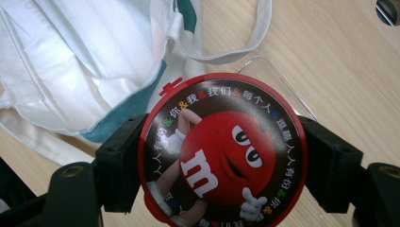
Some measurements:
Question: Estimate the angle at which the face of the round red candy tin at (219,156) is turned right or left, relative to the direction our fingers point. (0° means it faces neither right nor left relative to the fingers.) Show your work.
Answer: Normal (right, down, forward): [0.00, 0.01, -1.00]
Fingers: [-0.01, -0.31, 0.95]
Result: Left by 1 degree

